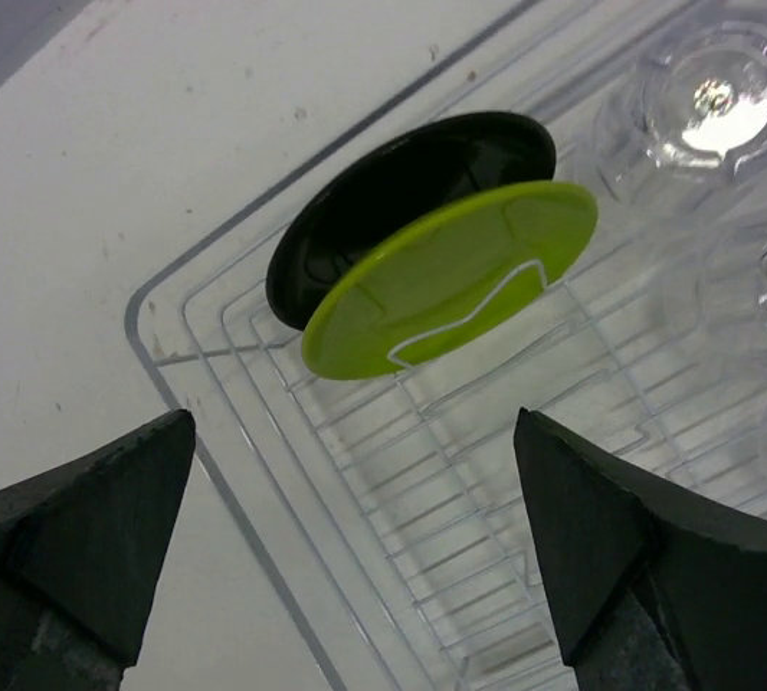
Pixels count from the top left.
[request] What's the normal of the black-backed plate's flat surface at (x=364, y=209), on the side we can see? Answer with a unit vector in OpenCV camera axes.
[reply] x=0.37, y=0.79, z=-0.49
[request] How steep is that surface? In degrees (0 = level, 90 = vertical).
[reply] 65°
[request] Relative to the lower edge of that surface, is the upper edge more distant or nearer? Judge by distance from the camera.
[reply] nearer
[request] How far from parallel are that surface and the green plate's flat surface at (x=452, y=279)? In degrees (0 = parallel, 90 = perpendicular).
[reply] 2°
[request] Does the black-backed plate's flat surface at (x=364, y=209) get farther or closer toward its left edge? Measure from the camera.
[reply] closer
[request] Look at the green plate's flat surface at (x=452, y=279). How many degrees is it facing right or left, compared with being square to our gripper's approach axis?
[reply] 23° right
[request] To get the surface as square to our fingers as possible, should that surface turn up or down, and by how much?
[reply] turn it 12° up
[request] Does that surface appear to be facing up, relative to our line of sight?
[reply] no
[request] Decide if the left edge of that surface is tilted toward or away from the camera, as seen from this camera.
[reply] toward the camera
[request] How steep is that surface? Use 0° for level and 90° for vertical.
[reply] 67°
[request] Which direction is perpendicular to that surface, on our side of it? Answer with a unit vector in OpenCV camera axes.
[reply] x=0.39, y=0.80, z=-0.45
